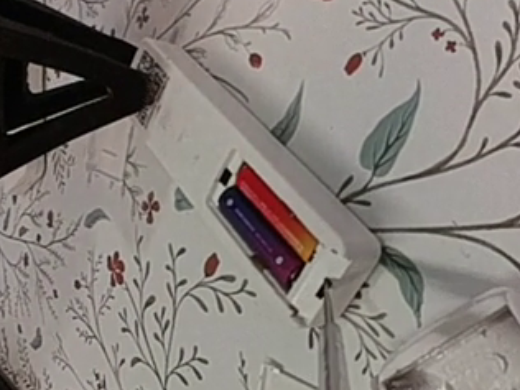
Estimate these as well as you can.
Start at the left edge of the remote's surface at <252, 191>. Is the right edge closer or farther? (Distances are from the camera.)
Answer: Closer.
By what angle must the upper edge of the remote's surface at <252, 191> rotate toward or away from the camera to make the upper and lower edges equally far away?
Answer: Turn it toward the camera by 5 deg.
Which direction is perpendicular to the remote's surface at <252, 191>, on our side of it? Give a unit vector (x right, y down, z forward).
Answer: [-0.70, -0.06, -0.71]
